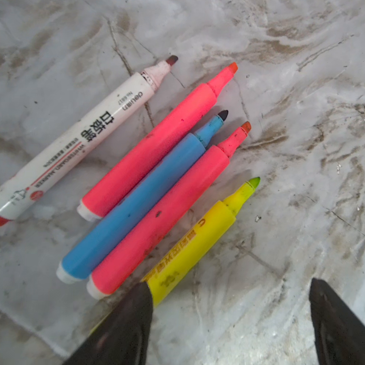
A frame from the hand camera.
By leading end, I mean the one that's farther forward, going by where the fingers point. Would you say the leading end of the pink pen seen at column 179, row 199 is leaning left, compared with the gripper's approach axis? no
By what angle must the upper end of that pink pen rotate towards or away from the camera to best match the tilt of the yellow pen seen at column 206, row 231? turn it 1 deg away from the camera
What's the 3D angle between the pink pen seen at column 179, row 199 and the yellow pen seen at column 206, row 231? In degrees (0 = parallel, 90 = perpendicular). 2 deg
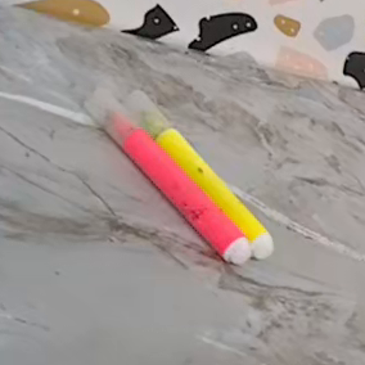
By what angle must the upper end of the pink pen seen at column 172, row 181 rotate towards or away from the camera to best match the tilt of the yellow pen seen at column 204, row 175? turn it 1 deg away from the camera
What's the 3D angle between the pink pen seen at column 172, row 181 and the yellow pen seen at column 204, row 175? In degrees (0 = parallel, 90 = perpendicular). 1 deg
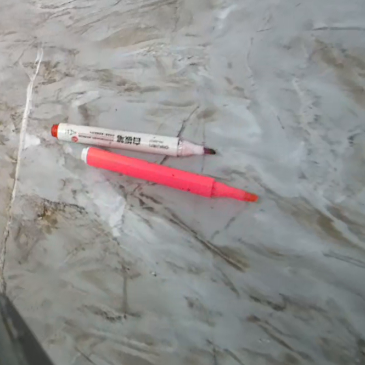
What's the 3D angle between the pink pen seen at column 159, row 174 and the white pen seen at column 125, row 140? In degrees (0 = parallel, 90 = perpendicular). 6 deg
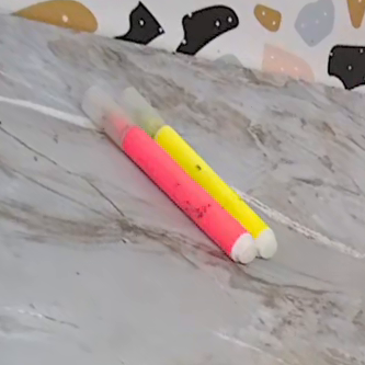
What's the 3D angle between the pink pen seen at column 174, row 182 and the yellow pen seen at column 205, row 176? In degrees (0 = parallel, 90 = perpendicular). 5 deg
